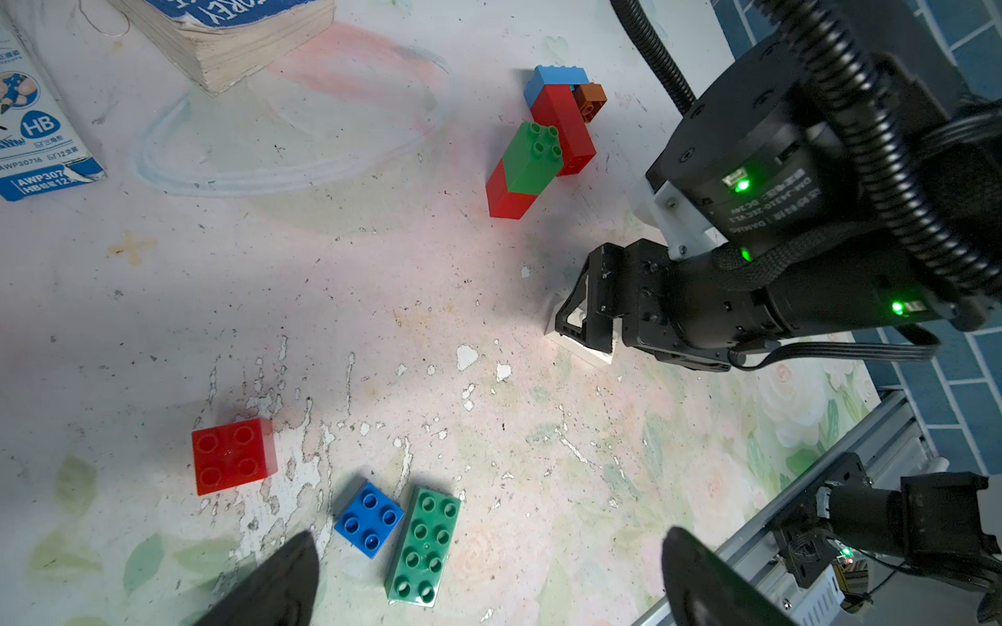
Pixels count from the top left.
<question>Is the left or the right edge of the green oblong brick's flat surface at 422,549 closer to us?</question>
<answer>left</answer>
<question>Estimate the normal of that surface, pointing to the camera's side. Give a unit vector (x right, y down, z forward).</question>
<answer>(0.36, -0.25, -0.90)</answer>
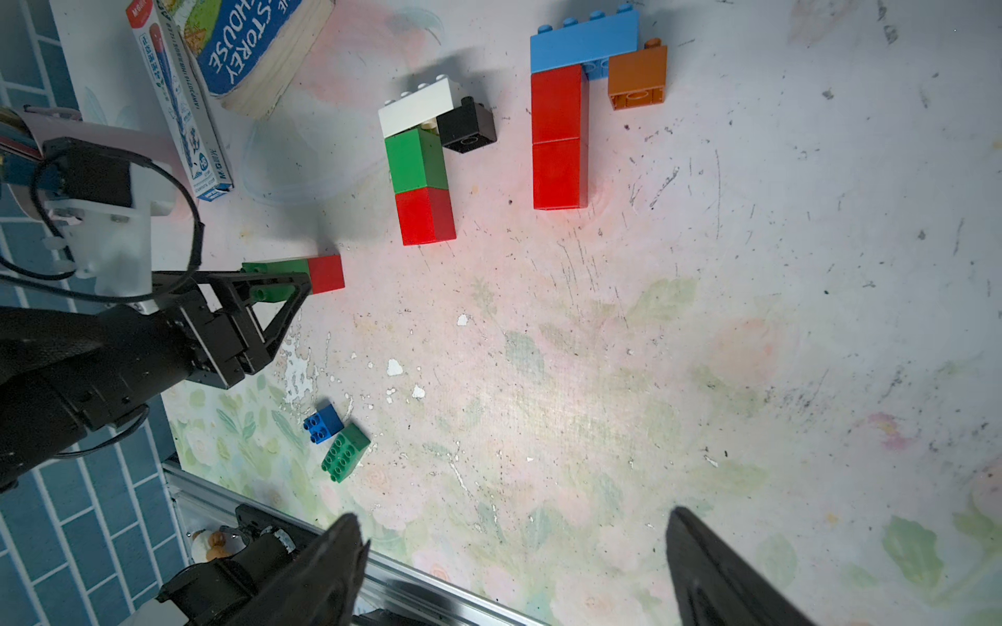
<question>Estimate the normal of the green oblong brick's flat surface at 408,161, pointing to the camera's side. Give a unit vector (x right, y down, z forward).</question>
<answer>(-0.35, 0.22, -0.91)</answer>
